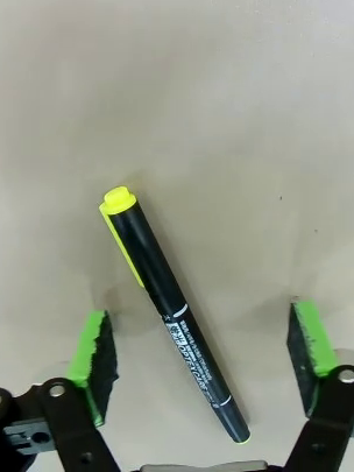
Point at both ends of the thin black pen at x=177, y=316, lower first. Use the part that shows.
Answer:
x=244, y=442 and x=114, y=188
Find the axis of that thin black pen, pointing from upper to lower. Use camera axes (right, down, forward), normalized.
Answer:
(0.37, 0.84, 0.40)
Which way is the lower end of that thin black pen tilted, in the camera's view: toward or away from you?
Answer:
away
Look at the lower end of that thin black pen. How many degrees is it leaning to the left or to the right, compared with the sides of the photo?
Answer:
27° right
